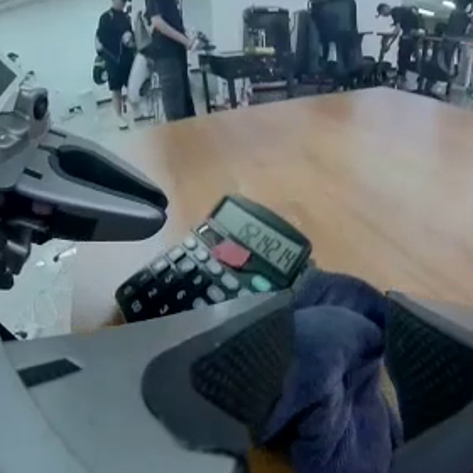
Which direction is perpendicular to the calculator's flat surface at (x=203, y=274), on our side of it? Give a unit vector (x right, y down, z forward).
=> [-0.21, -0.62, -0.75]
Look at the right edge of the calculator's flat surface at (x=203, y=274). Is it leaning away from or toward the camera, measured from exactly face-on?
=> toward
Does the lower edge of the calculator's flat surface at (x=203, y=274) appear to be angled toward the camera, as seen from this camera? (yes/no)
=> yes
